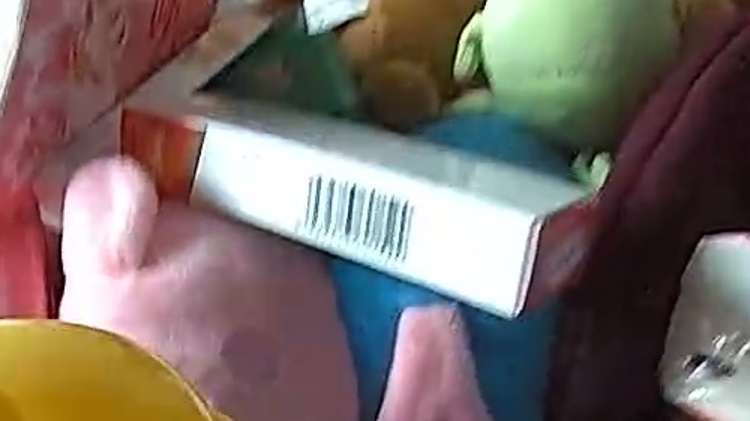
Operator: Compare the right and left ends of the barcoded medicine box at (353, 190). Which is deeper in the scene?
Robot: left
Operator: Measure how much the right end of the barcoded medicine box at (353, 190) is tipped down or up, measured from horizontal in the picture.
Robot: down by 18°
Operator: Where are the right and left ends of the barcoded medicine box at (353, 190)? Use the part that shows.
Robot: (582, 269) and (120, 121)
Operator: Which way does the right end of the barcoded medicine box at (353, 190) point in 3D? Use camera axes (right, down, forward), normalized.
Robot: x=0.84, y=0.27, z=-0.47
